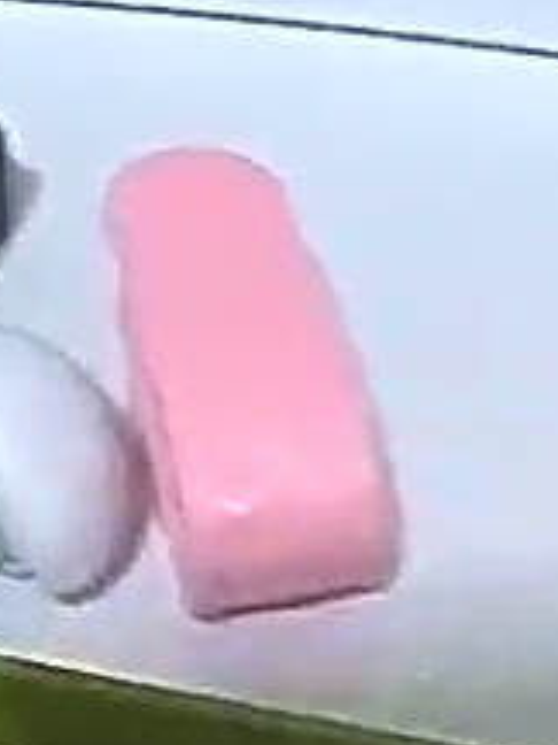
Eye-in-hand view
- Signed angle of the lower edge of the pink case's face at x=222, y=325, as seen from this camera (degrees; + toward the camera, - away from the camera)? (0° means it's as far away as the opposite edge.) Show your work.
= Normal (right, down, forward): [0.00, -0.68, -0.73]
Result: 44
